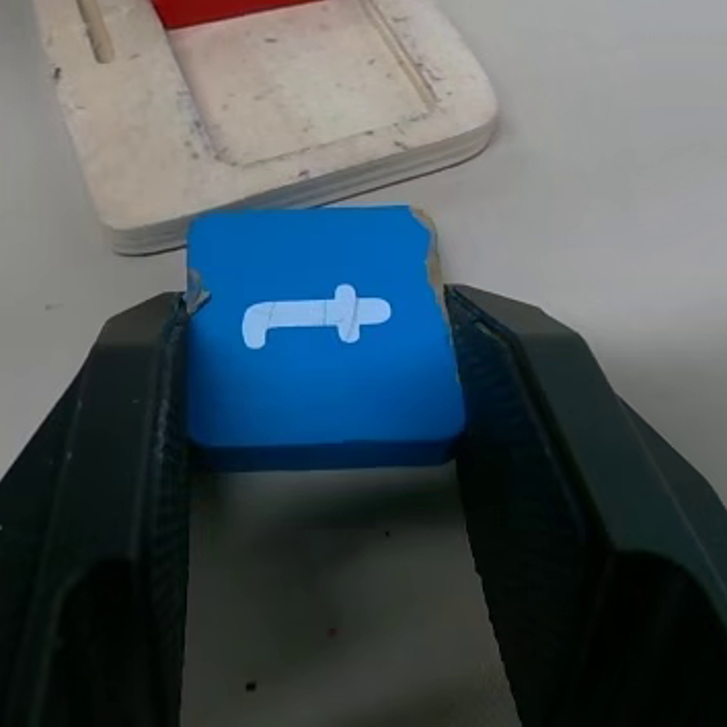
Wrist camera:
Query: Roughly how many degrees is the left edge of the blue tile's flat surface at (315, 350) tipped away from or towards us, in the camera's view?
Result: 0 degrees
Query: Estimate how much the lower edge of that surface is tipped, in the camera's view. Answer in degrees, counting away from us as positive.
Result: -27
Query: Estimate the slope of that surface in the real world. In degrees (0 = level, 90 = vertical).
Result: 1 degree
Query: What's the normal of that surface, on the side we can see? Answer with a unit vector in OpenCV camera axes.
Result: (0.06, -0.44, -0.90)
